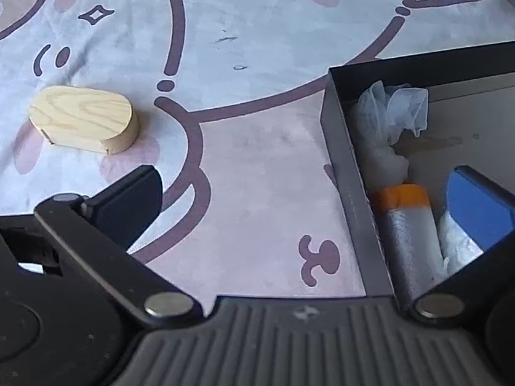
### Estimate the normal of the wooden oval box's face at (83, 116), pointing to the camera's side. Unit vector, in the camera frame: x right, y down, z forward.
(-0.04, -0.34, -0.94)

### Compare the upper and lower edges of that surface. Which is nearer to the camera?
The lower edge.

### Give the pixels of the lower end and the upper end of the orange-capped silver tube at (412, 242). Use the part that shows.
(428, 301) and (395, 183)

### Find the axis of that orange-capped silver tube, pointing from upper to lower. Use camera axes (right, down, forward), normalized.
(0.22, 0.97, -0.12)

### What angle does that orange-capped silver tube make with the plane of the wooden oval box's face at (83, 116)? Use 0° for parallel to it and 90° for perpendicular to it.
13 degrees.

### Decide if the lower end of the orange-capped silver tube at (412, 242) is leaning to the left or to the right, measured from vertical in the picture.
To the right.

